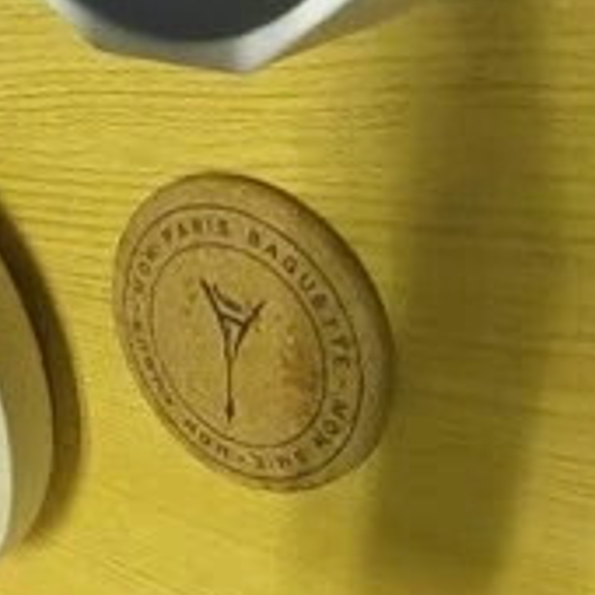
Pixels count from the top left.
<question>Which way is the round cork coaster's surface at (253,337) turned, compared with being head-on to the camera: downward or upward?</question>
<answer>down</answer>
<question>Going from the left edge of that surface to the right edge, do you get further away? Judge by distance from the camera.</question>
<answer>nope</answer>
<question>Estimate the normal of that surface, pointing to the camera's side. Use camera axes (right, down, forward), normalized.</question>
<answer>[-0.61, 0.36, -0.70]</answer>
